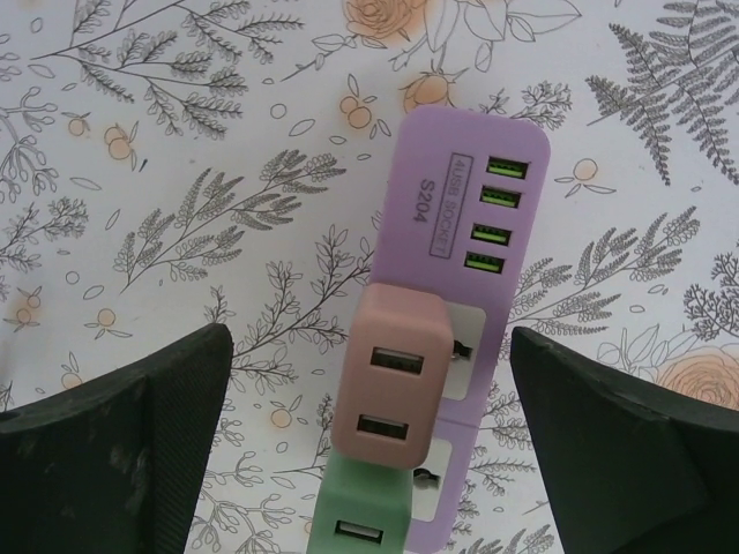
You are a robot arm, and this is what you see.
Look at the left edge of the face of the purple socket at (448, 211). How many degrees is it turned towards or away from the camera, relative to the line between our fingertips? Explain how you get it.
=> Normal (right, down, forward): [-0.06, 0.15, -0.99]
Line between the fingertips: [1.00, 0.00, -0.01]
Result: away from the camera by 3 deg
